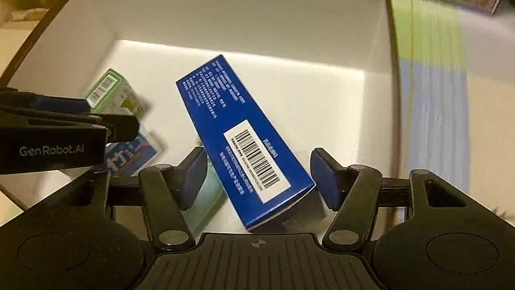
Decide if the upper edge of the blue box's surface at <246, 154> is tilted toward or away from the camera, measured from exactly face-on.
away
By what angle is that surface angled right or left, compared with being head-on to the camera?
left by 18 degrees
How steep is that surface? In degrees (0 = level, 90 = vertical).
9 degrees
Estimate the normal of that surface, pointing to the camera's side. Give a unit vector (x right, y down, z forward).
(-0.24, -0.46, -0.86)
